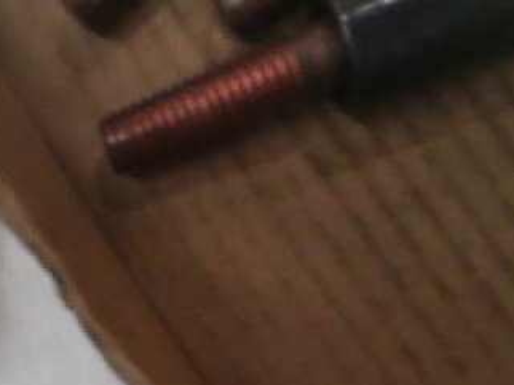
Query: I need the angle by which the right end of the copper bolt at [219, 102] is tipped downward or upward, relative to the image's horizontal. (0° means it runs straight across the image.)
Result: 25° up
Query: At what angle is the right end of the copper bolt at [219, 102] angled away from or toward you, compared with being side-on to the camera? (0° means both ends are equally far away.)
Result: 0°
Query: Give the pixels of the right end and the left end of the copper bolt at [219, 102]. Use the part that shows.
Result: [343, 44] and [108, 154]
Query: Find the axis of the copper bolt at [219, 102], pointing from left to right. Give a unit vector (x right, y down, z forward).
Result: [0.93, -0.37, 0.01]
